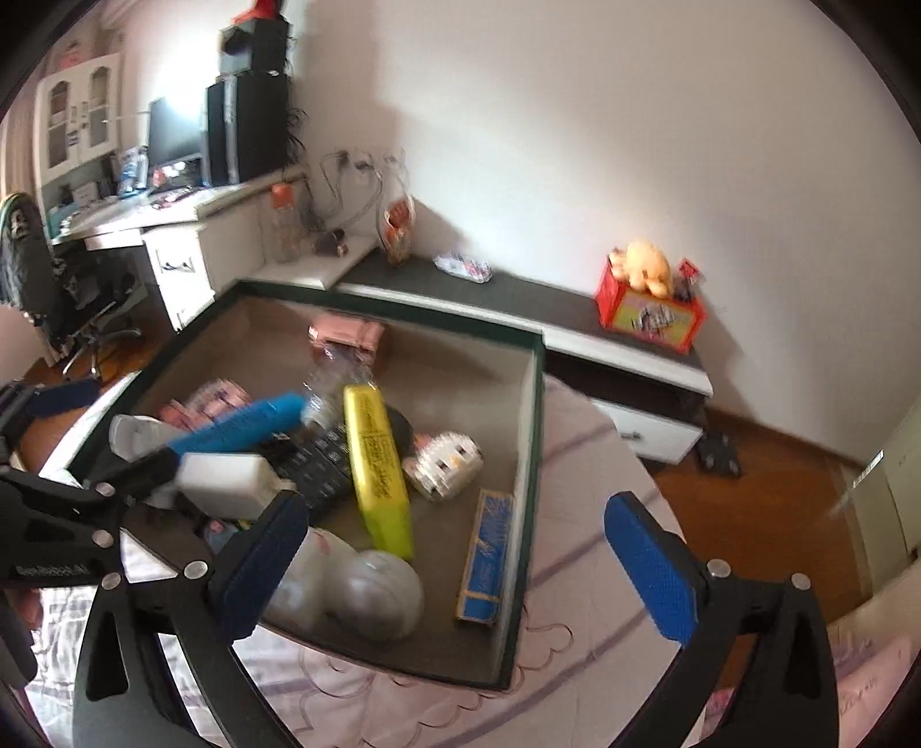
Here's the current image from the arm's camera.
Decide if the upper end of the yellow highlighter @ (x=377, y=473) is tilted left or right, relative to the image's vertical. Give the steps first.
Ends: upper (x=361, y=383); lower (x=397, y=562)
Result: Left.
